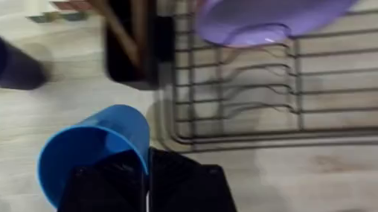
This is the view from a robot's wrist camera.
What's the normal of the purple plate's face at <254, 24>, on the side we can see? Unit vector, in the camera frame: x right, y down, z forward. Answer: [0.08, 0.90, -0.42]
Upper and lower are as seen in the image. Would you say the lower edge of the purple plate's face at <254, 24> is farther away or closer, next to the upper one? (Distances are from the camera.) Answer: farther away
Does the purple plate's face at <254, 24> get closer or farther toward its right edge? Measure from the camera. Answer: farther
